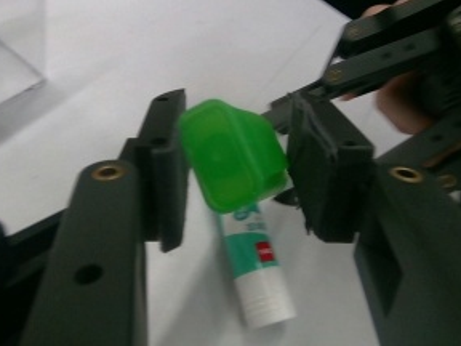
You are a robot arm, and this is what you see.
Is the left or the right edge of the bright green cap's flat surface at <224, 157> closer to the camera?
the right edge
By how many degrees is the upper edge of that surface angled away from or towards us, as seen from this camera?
towards us by 6°
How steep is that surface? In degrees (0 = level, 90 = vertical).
52°
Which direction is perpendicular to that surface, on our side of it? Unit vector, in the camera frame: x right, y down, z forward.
x=-0.14, y=0.14, z=-0.98
